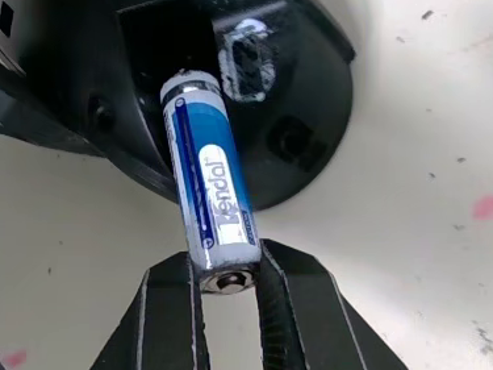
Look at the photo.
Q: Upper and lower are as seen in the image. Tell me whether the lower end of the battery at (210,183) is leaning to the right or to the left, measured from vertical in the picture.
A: to the right
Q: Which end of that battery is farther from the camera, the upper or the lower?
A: the upper end
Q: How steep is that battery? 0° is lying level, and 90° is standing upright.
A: 23 degrees
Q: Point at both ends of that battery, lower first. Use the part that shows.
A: (233,292) and (185,70)
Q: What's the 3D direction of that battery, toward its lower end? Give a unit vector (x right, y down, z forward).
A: x=0.21, y=0.81, z=-0.55
